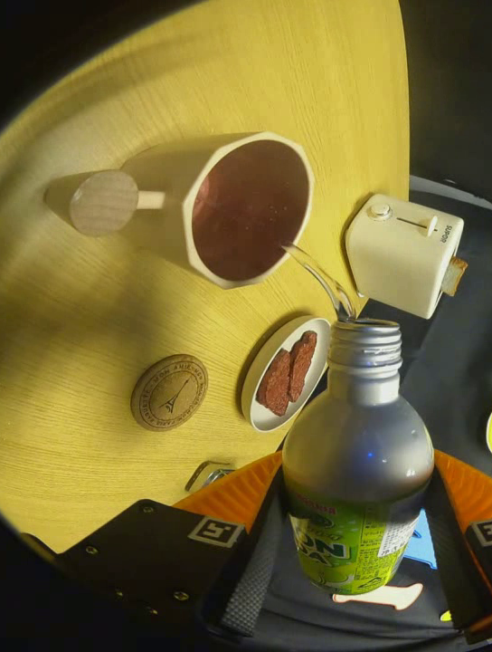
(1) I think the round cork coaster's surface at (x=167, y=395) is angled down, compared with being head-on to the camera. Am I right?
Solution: yep
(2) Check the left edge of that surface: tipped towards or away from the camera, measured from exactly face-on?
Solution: towards the camera
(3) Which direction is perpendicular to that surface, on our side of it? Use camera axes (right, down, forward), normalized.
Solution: [0.72, 0.29, -0.63]
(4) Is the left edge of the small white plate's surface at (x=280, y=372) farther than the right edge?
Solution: nope
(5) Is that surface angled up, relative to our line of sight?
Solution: nope
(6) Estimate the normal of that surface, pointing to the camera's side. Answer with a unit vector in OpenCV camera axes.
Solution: [0.72, 0.29, -0.63]
